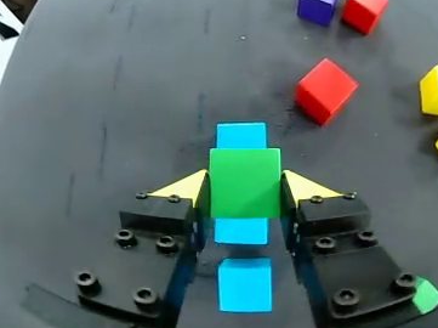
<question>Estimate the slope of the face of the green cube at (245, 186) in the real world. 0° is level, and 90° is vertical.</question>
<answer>5 degrees</answer>
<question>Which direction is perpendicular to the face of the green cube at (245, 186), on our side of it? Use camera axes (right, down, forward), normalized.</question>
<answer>(-0.13, -0.07, -0.99)</answer>
